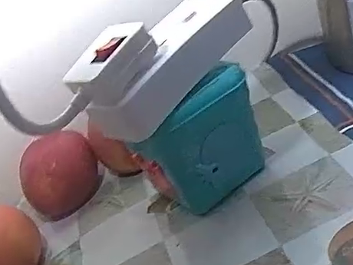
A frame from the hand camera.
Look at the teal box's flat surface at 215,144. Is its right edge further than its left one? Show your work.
Normal (right, down, forward): [0.53, 0.28, -0.80]
Result: Yes.
